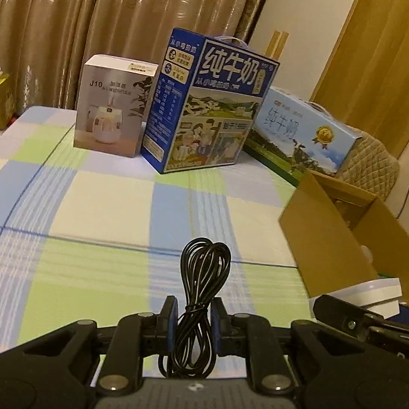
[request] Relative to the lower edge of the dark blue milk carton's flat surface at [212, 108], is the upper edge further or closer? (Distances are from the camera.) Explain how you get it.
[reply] Normal (right, down, forward): x=0.60, y=0.62, z=-0.51
Result: closer
